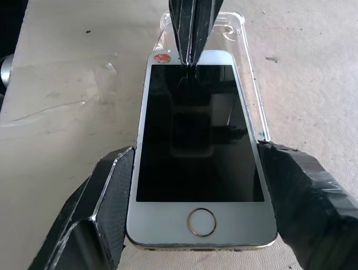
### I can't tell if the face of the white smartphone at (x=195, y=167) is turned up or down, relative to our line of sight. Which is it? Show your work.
Normal (right, down, forward): [-0.02, -0.61, -0.79]
Result: up

